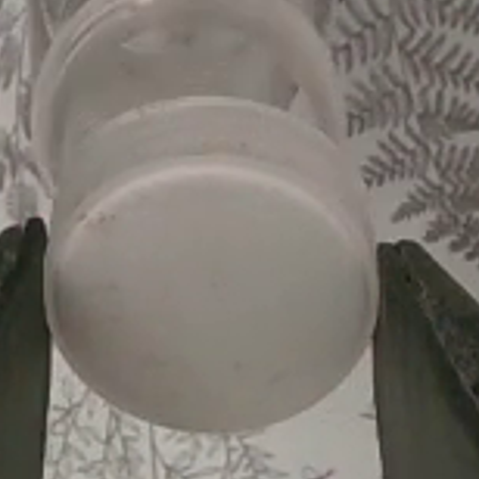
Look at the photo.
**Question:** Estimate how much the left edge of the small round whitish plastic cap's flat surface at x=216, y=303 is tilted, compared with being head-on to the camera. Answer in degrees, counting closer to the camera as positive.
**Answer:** 1

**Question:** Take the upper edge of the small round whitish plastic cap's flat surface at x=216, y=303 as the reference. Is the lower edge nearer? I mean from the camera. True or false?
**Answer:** false

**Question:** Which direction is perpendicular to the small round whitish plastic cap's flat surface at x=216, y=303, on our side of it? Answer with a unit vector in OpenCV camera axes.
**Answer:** x=0.03, y=0.49, z=-0.87

